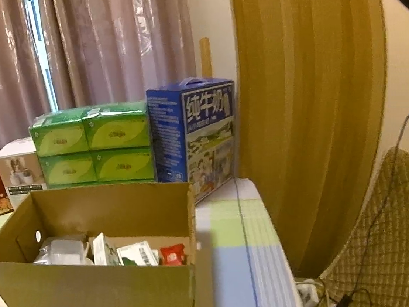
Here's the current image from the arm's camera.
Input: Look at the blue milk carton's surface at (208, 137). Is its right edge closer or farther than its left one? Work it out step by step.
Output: Normal (right, down, forward): x=0.83, y=0.21, z=-0.52
Result: farther
